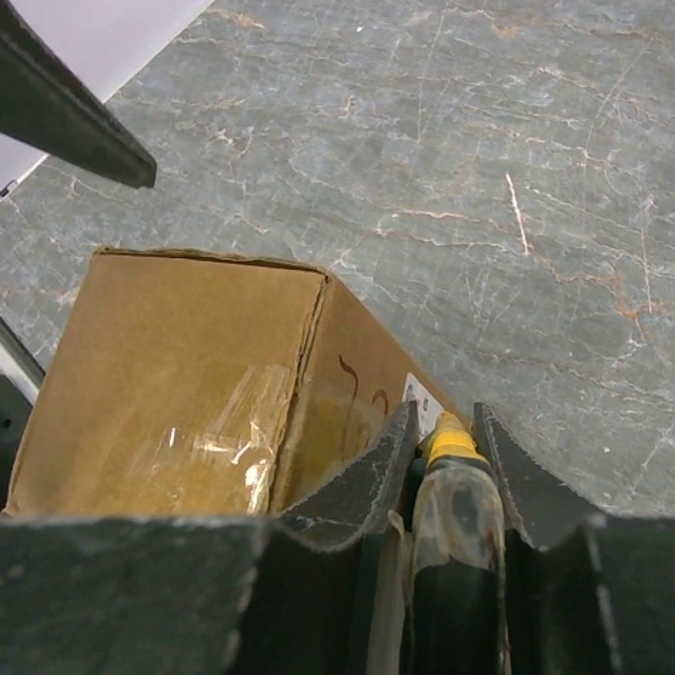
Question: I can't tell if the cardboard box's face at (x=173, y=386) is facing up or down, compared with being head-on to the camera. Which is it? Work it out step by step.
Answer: Normal (right, down, forward): (-0.37, -0.31, -0.87)
Result: Up

